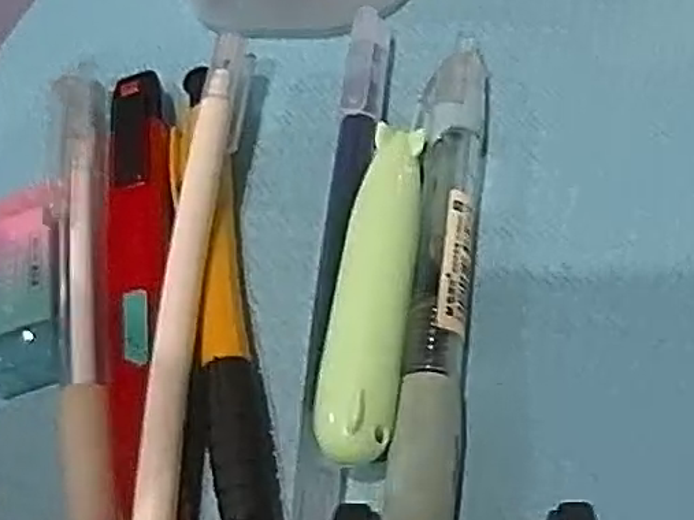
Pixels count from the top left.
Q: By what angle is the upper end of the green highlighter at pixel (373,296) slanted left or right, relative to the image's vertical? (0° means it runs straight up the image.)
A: right by 10 degrees
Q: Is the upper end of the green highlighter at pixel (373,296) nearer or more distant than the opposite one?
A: more distant
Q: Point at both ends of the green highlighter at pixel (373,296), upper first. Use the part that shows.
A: (404,127) and (345,466)
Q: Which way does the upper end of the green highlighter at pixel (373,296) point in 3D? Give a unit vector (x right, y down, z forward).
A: [0.17, -0.85, 0.50]
